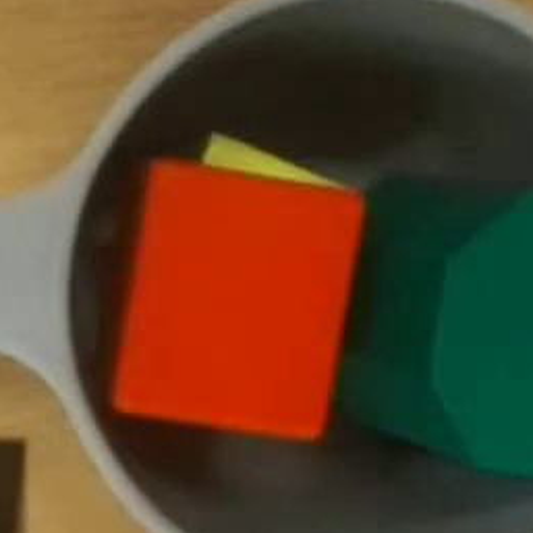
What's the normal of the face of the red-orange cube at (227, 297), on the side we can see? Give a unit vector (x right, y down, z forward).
(0.19, 0.09, -0.98)

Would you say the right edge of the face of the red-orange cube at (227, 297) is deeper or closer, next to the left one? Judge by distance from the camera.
Deeper

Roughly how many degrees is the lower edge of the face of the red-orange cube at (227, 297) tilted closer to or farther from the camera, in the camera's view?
Farther by 6°

